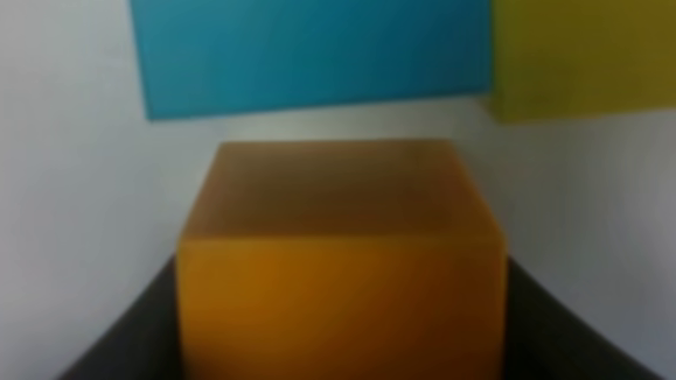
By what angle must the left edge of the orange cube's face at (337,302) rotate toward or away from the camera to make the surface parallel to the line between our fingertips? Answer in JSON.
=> {"turn": "toward", "degrees": 2}
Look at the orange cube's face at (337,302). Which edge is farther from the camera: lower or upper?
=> Lower.
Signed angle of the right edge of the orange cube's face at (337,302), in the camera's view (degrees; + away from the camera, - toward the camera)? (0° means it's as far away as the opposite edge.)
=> 3
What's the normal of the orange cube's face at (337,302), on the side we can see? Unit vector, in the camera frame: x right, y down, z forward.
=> (0.05, 0.32, -0.95)
